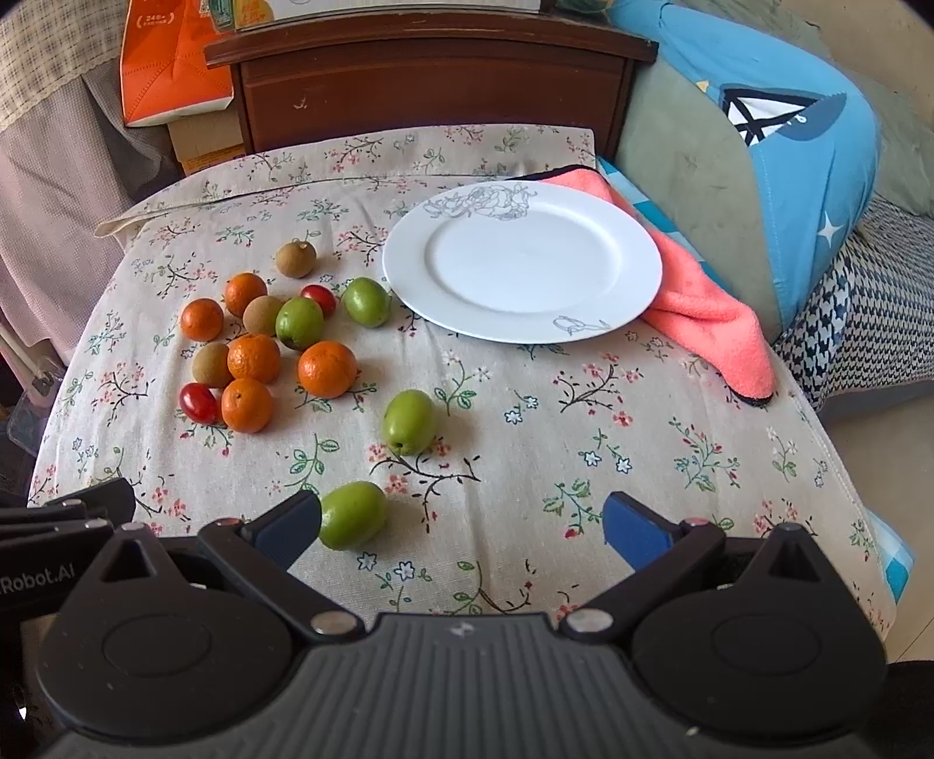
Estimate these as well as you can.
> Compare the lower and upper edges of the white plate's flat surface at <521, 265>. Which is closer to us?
Lower
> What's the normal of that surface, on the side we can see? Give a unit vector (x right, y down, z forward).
(-0.05, -0.62, -0.79)
